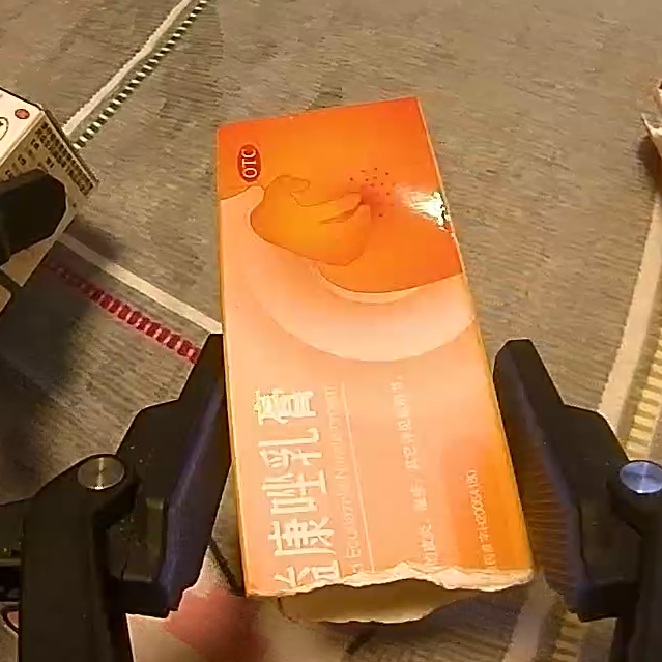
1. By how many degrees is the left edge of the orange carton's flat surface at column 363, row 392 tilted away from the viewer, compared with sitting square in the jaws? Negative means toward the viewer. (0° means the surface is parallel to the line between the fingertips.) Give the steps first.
Normal (right, down, forward): [-0.02, -0.40, -0.92]
Line between the fingertips: [1.00, 0.01, -0.05]
Result: -2
